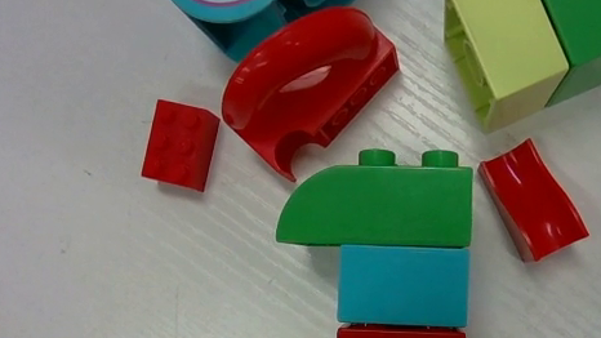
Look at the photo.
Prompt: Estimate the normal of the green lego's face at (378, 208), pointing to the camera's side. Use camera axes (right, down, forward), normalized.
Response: (-0.24, -0.21, -0.95)

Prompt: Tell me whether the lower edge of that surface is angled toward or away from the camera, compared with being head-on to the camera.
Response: toward

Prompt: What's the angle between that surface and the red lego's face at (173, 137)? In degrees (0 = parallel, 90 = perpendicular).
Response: 5°

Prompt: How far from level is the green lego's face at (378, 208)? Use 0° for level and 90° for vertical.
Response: 2°

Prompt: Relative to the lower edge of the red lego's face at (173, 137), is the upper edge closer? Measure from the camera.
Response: no

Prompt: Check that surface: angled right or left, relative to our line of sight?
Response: left

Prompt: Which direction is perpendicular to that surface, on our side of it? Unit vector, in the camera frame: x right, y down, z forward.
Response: (-0.18, -0.17, -0.97)

